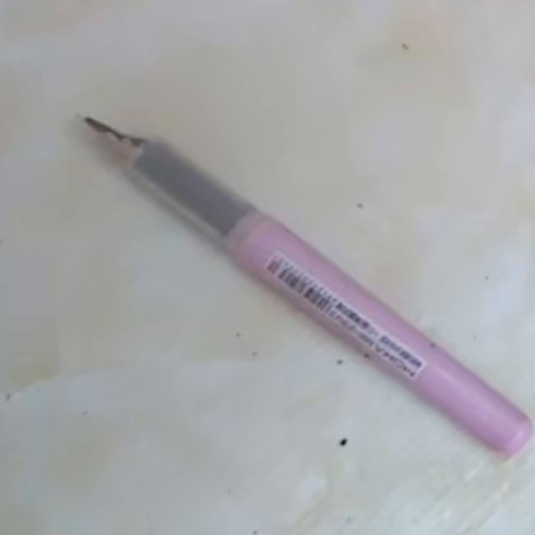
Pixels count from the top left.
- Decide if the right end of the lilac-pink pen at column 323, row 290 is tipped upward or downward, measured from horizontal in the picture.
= Down.
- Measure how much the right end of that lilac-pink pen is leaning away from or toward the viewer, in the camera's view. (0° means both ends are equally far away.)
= 8° toward.
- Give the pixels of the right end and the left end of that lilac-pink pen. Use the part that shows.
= column 526, row 443 and column 90, row 113
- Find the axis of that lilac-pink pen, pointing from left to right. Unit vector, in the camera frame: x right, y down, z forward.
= x=0.76, y=0.63, z=-0.18
